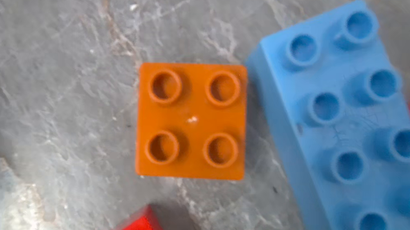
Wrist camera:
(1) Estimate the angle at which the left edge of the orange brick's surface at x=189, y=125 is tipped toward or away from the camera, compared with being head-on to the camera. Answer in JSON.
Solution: {"direction": "toward", "degrees": 3}
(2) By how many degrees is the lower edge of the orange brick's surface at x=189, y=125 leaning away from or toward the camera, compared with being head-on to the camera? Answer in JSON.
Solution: {"direction": "toward", "degrees": 4}
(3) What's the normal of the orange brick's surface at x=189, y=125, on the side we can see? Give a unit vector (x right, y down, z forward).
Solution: [0.11, -0.11, -0.99]
